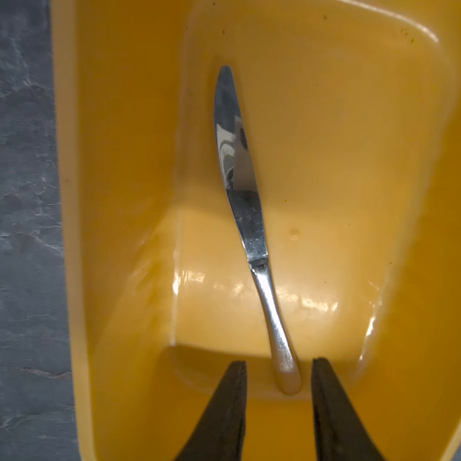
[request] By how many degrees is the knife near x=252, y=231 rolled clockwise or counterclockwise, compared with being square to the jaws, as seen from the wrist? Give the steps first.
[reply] Ends: upper x=212, y=68; lower x=291, y=394
Axis, lower to upper (right, down, forward): (-0.26, -0.92, -0.29)
Fingers: (0.13, -0.46, 0.88)
Result: Counterclockwise by 13 degrees.
